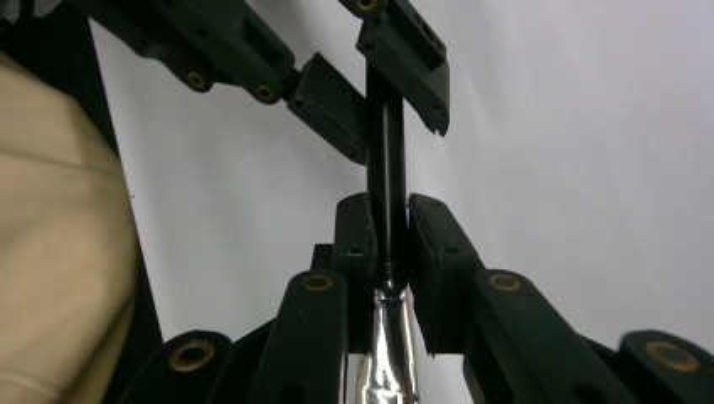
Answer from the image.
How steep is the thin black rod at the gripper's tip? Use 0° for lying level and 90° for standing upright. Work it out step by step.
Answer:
Ends: lower [392, 292]; upper [382, 63]
Axis, upper to lower (right, down, forward): [0.04, 0.99, -0.10]
Up: [-0.07, -0.08, -0.99]
Result: 1°
